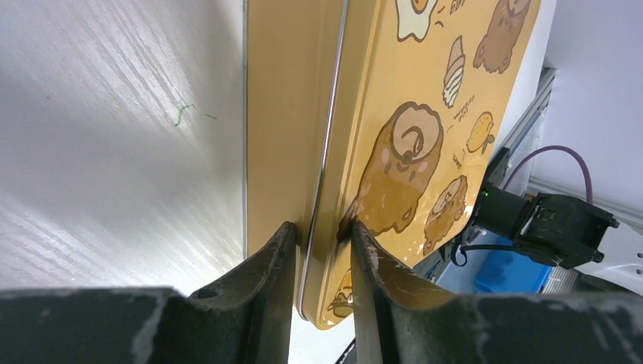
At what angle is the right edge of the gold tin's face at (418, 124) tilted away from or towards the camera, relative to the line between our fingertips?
away from the camera by 46 deg

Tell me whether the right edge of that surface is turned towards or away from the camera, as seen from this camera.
away from the camera

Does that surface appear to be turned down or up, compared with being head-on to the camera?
down

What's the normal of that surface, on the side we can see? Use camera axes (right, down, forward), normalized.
(0.71, 0.37, -0.60)

